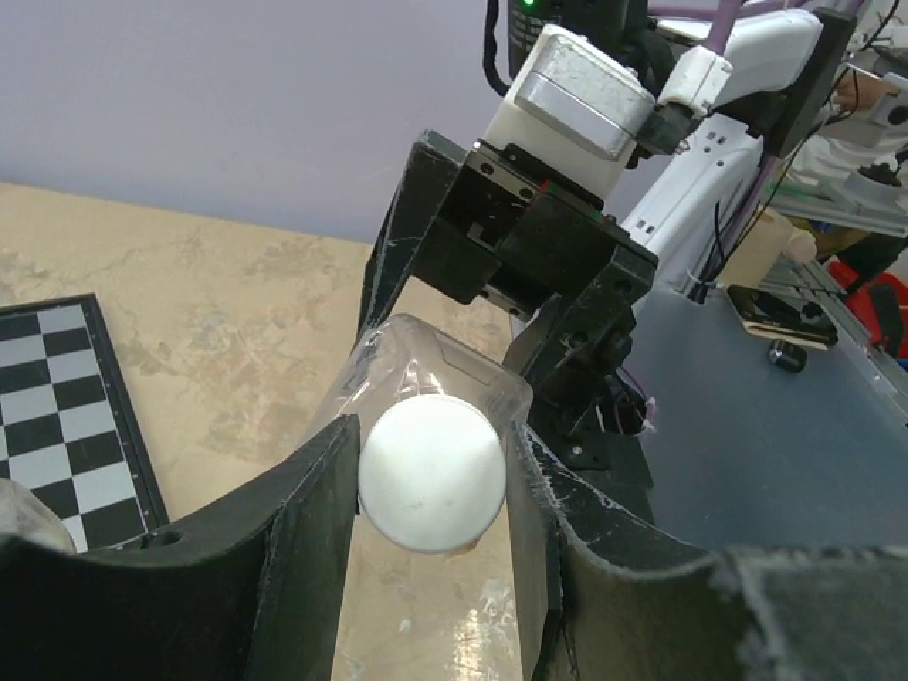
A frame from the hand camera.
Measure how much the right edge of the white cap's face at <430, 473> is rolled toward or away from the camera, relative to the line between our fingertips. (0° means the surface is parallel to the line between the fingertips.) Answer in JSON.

{"direction": "none", "degrees": 0}

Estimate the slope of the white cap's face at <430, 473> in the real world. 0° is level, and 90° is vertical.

38°

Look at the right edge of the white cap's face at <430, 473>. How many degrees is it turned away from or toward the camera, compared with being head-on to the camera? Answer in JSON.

{"direction": "toward", "degrees": 2}

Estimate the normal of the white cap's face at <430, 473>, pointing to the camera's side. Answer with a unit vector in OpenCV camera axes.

x=0.01, y=-0.24, z=-0.97

